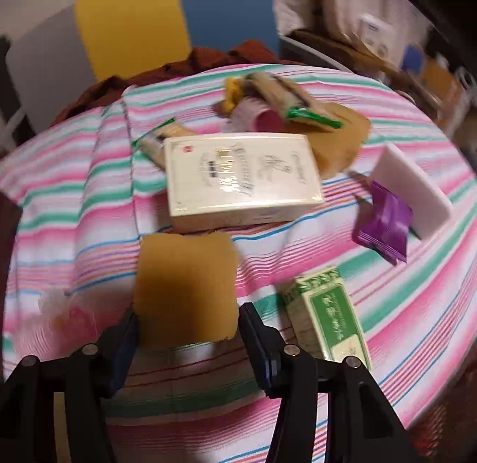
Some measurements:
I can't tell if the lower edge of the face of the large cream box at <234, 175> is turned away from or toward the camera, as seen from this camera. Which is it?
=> Toward the camera
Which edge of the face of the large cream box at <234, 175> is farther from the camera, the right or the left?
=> The right edge
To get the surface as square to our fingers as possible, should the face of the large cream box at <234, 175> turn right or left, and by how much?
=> Turn it right by 3 degrees
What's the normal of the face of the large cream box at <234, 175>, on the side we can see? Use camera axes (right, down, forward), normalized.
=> [0.17, -0.13, -0.98]
